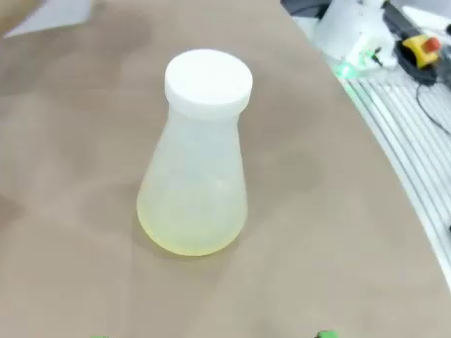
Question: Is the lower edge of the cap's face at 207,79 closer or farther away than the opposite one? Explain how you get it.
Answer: Normal (right, down, forward): [0.16, -0.58, -0.80]
Result: closer

